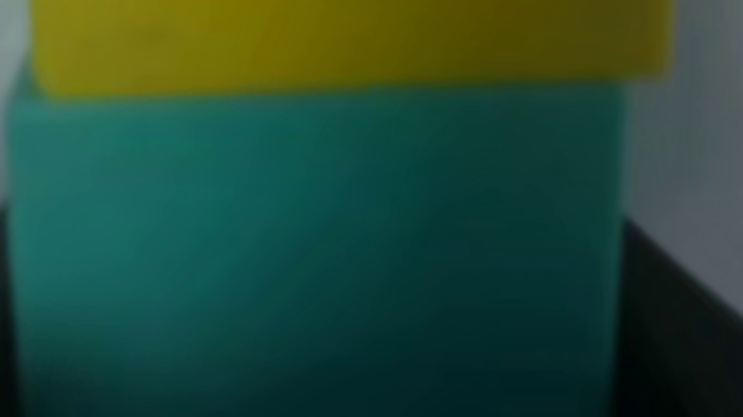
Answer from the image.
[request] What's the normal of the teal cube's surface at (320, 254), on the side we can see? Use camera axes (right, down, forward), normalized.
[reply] x=0.10, y=0.46, z=-0.88
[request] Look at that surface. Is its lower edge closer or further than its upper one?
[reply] further
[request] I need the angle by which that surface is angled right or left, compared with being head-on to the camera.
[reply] 4° right
